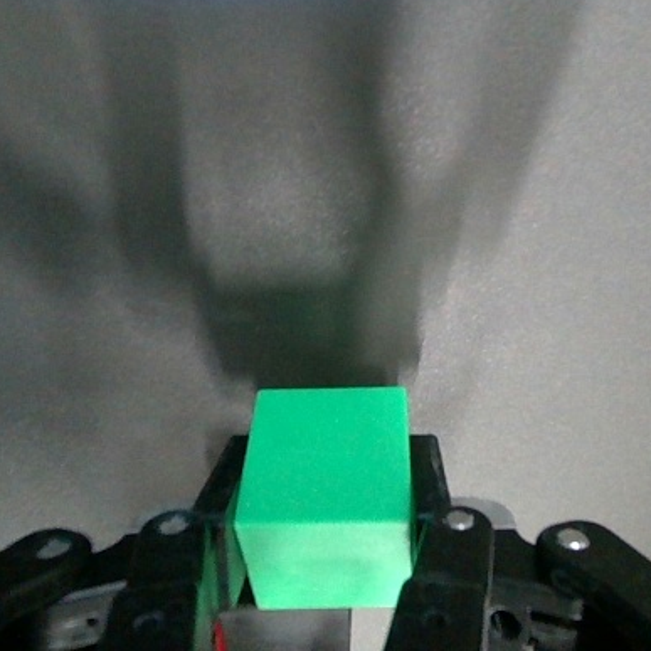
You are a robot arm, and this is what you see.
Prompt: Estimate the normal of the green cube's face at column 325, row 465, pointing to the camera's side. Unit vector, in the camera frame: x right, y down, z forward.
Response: x=-0.06, y=-0.76, z=-0.65

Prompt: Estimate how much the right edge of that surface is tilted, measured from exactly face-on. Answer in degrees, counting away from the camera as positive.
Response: -5

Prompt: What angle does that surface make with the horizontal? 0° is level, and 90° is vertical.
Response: 90 degrees

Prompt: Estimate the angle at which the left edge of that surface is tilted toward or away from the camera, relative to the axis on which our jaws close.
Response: 0 degrees

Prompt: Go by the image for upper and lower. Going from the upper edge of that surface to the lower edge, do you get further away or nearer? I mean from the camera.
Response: Nearer

